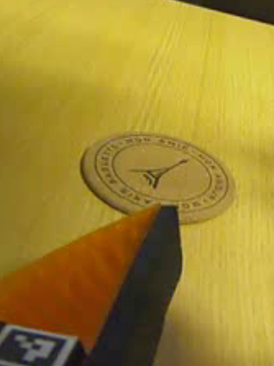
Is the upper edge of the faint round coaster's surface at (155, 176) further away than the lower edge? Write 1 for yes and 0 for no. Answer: 1
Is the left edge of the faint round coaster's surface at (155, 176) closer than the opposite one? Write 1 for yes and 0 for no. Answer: 1
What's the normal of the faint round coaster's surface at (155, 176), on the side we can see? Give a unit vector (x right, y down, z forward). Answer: x=0.19, y=-0.75, z=-0.64
